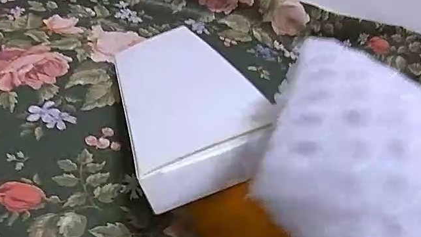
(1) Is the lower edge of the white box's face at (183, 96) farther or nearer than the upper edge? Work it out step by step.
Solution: Normal (right, down, forward): x=-0.31, y=-0.83, z=-0.47
Result: Nearer
